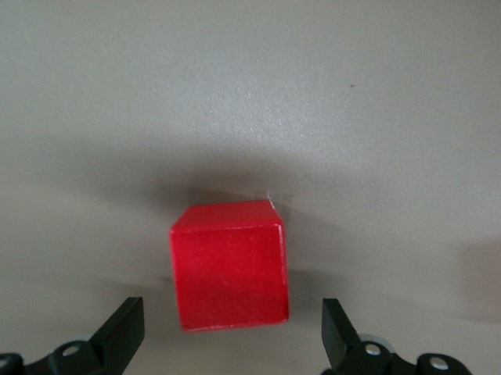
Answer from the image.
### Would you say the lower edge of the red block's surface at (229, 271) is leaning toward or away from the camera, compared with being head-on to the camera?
Away

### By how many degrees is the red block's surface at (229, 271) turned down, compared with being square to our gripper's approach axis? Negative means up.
2

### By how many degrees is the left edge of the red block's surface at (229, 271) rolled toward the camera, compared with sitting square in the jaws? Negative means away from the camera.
2

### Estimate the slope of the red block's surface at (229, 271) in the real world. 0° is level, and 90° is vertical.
2 degrees

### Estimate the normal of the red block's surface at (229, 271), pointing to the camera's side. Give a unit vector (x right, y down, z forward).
[0.03, 0.11, -0.99]

